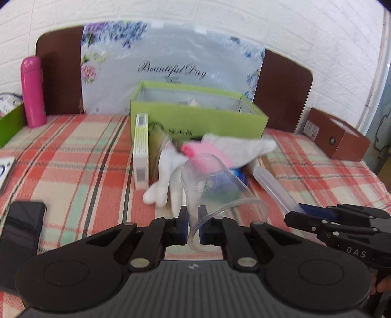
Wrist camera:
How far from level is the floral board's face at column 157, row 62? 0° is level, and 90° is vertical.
87 degrees

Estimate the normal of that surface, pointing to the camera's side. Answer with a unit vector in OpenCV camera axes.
x=0.17, y=0.58, z=-0.79

